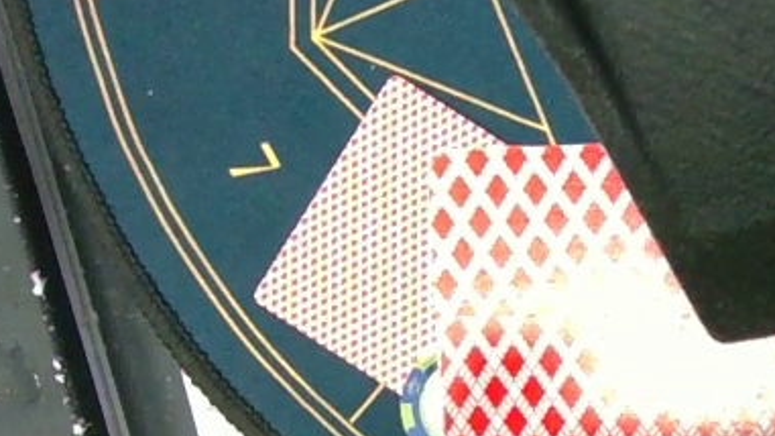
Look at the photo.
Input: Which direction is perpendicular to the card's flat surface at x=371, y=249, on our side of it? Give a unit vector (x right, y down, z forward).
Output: (-0.40, -0.16, -0.90)
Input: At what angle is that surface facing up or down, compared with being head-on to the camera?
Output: 8° up
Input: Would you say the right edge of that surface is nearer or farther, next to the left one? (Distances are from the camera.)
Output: Nearer
